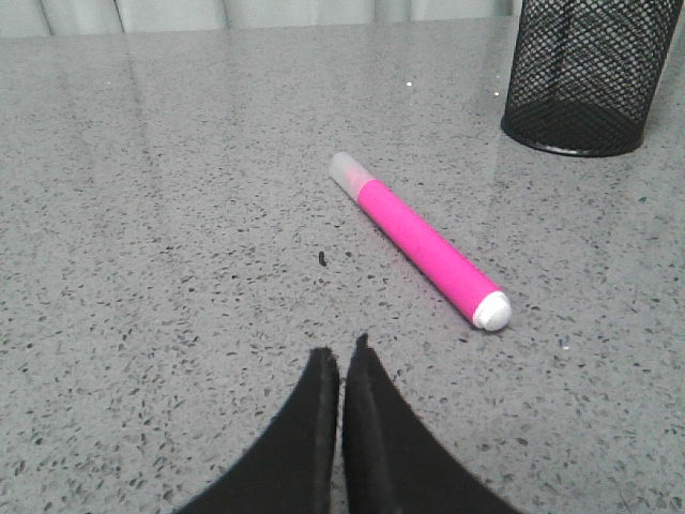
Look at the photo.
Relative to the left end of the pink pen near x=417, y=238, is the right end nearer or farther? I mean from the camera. Nearer
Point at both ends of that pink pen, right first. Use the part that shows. x=506, y=324 and x=332, y=157
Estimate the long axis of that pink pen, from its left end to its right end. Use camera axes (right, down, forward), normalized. x=0.42, y=0.53, z=-0.74
